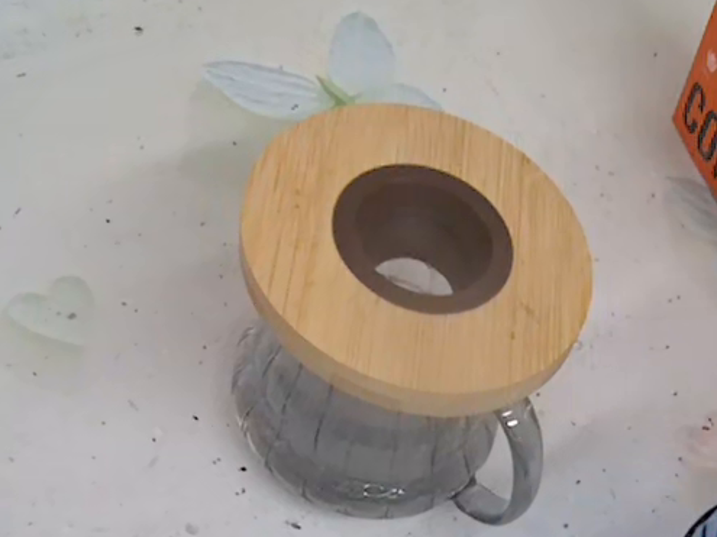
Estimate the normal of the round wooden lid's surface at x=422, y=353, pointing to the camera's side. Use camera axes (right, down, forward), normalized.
x=0.14, y=-0.68, z=-0.72
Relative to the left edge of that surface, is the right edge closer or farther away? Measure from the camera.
Farther away
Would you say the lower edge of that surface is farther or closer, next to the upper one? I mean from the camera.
Closer
